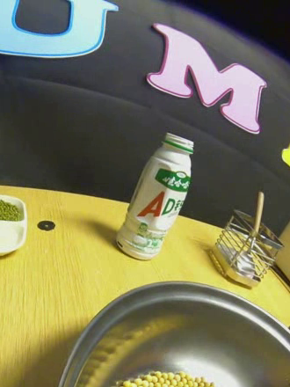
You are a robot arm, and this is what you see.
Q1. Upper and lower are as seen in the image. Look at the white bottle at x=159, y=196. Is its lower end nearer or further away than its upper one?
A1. further away

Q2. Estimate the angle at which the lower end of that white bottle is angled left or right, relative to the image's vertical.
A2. left by 22°

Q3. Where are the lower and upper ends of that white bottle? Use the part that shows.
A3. x=132, y=256 and x=180, y=136

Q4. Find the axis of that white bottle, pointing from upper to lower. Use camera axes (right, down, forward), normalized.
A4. [-0.35, 0.92, 0.16]

